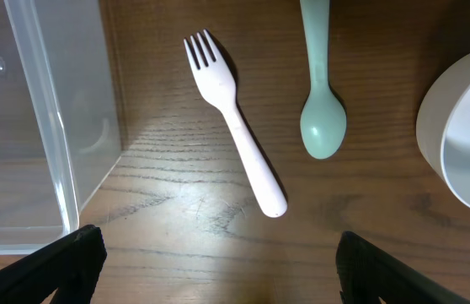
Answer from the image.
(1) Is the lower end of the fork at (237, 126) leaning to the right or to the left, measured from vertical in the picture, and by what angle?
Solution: 25 degrees to the right
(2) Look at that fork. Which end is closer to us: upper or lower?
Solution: The upper end
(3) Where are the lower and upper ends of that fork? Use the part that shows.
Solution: (278, 216) and (194, 34)
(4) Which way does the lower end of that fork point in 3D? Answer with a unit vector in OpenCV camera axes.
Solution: [0.41, 0.84, 0.36]
